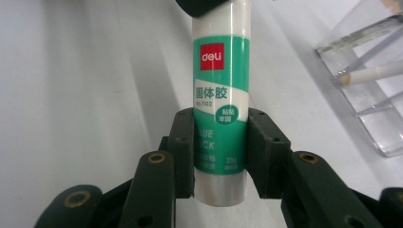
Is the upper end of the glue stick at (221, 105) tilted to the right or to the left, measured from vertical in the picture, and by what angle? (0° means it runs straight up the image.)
1 degree right
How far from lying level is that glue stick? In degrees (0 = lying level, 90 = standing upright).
33 degrees
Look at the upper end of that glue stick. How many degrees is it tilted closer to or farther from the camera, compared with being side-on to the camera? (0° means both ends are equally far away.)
5 degrees closer
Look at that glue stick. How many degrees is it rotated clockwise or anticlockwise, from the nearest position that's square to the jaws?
0 degrees
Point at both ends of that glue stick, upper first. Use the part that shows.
(223, 0) and (219, 206)
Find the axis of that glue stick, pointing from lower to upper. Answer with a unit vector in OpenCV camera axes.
x=0.01, y=-0.99, z=-0.12
